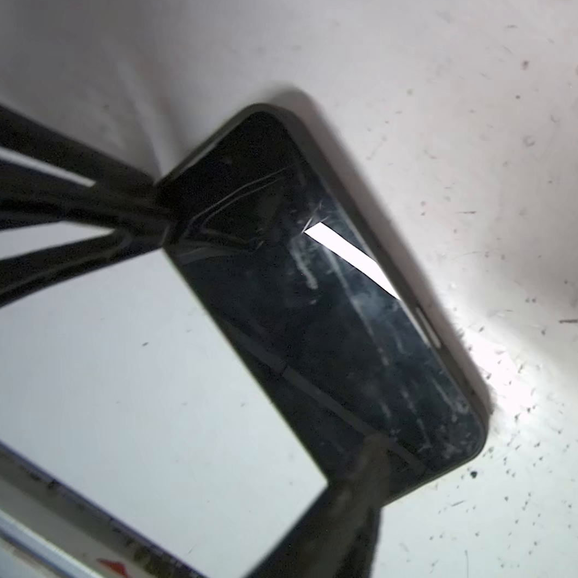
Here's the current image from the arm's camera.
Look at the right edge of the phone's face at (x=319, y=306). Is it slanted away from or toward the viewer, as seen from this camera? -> Toward the viewer
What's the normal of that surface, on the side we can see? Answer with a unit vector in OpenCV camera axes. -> x=-0.54, y=0.28, z=-0.79
